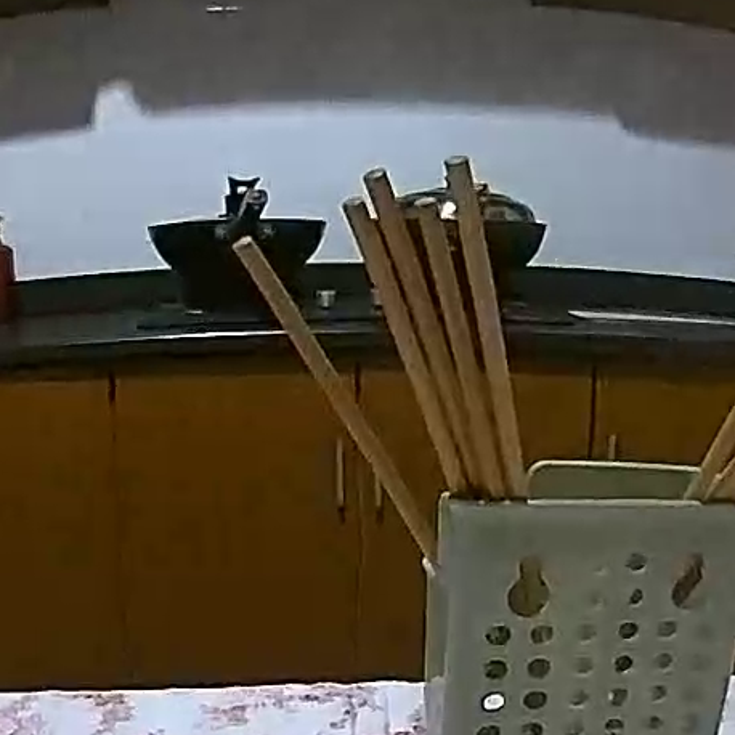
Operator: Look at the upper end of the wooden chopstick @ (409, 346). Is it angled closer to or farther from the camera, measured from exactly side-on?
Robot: Closer
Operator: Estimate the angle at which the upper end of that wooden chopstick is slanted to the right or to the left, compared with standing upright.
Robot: 20 degrees left
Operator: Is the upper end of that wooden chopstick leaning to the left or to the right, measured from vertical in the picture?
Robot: Left
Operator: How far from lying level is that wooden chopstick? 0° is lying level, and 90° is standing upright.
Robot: 60 degrees
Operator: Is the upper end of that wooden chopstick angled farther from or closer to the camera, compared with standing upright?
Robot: Closer
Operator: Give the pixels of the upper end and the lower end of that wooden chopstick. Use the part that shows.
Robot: (351, 199) and (463, 494)
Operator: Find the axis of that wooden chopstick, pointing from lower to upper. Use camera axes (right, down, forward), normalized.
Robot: [-0.33, -0.83, -0.45]
